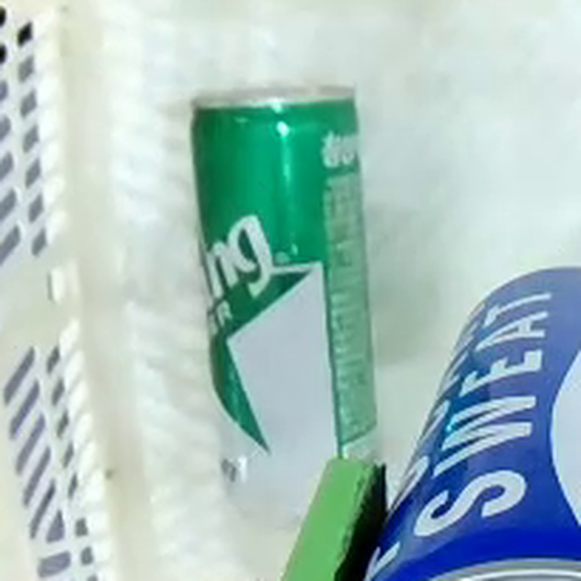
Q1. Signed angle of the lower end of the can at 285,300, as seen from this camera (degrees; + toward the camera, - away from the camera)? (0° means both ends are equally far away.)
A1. -17

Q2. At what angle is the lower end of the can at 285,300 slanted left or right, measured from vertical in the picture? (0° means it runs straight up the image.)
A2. Right by 4°.

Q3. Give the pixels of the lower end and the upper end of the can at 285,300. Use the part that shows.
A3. 305,511 and 273,88

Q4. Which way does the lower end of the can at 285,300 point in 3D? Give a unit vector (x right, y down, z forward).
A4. [0.07, 0.96, 0.27]

